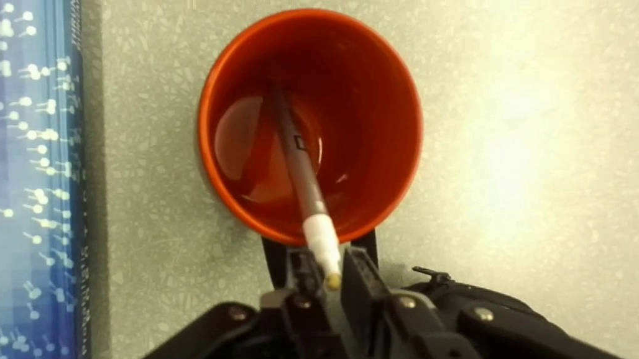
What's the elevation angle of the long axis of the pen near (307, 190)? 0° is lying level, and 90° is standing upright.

42°

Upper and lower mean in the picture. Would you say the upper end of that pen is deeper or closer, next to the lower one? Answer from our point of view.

deeper

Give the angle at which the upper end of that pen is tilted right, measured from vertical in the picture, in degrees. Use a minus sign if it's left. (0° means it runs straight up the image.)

-17

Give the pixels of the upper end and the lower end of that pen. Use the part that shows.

(278, 93) and (336, 287)

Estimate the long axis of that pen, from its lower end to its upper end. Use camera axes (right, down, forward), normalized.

(-0.24, -0.73, 0.64)

